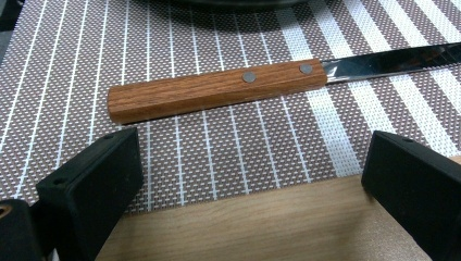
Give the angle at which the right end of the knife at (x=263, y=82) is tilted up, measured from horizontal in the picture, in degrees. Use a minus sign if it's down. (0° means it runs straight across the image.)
9

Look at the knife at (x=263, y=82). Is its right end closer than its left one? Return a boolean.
false

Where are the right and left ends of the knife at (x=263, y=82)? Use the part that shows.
(x=460, y=51) and (x=107, y=106)

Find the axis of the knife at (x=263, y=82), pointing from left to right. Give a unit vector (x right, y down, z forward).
[0.97, -0.18, 0.18]

